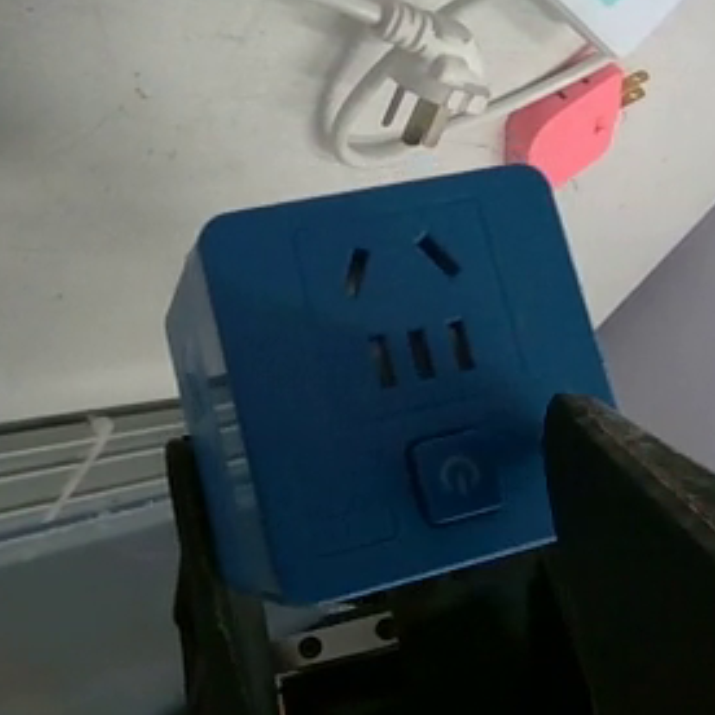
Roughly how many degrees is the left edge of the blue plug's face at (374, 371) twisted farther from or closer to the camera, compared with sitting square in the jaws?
Closer by 12 degrees.
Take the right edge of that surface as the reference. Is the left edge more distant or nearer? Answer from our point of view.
Nearer.
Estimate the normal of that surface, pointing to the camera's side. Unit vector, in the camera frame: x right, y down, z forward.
[0.25, -0.14, -0.96]
